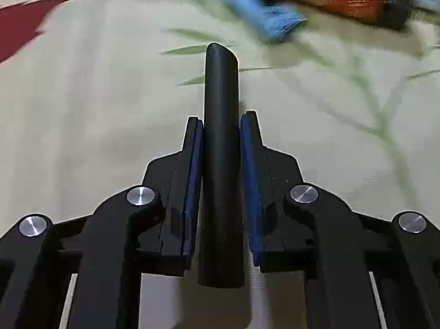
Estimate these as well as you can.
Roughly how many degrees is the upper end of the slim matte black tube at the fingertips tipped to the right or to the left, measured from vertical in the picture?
0°.
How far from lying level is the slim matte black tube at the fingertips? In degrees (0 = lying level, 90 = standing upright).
1°.
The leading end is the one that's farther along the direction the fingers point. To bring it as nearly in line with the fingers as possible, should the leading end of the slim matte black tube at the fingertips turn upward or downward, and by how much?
Turn it down by 33°.
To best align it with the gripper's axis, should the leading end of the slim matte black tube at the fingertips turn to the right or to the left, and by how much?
Turn it left by 1°.
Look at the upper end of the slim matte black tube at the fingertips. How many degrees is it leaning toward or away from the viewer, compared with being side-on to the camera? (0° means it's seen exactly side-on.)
Away by 24°.
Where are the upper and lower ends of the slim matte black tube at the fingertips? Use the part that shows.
(223, 43) and (221, 288)
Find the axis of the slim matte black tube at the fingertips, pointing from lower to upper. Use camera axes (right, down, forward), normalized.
x=0.01, y=-0.93, z=0.37
